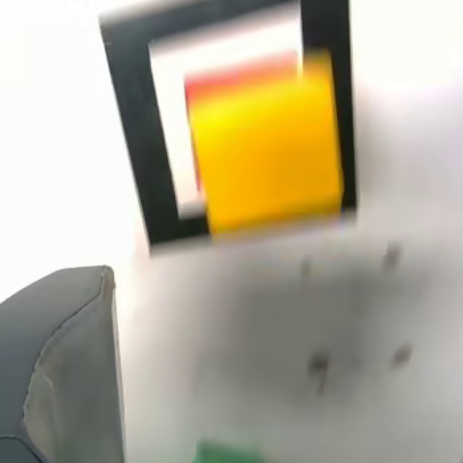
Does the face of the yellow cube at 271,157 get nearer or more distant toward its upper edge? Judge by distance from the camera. Nearer.
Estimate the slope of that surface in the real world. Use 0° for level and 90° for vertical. 2 degrees.
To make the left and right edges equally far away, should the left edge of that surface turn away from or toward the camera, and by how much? Turn it 6 degrees away from the camera.
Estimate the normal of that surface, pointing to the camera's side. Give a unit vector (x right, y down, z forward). x=0.03, y=0.35, z=-0.94
